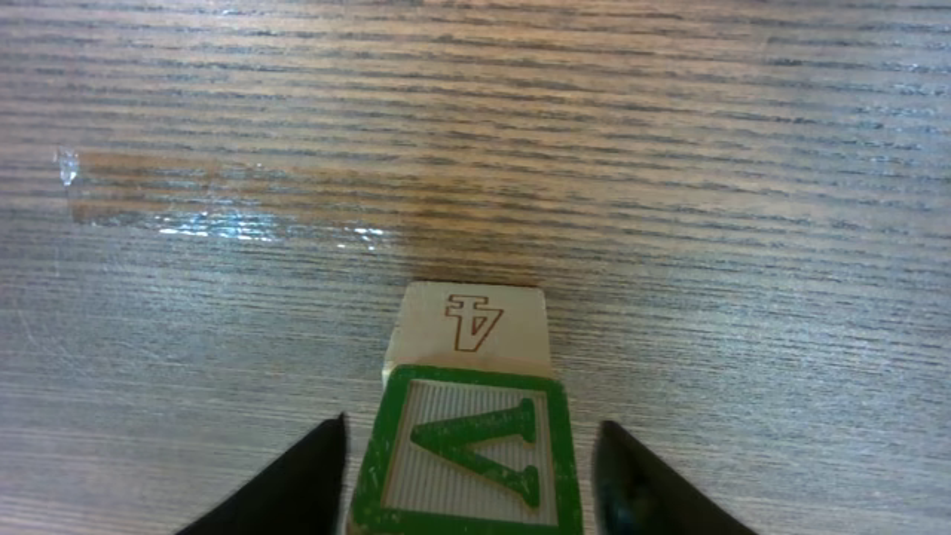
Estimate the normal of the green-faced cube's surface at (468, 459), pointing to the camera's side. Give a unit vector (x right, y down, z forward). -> [0.05, -0.84, -0.54]
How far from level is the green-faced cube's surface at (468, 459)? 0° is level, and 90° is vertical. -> 89 degrees
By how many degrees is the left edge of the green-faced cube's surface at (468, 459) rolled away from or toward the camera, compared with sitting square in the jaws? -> 3 degrees toward
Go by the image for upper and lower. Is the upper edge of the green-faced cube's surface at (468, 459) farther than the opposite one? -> Yes
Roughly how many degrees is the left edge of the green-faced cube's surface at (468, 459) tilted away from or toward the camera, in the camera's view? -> 3 degrees toward
